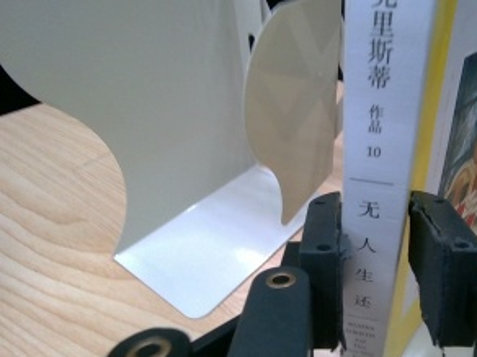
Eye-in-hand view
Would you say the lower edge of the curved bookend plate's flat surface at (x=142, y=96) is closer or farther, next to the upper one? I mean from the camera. Farther.
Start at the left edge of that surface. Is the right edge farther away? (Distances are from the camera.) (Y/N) Y
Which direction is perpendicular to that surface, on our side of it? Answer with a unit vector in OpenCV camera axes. x=0.68, y=0.35, z=-0.64
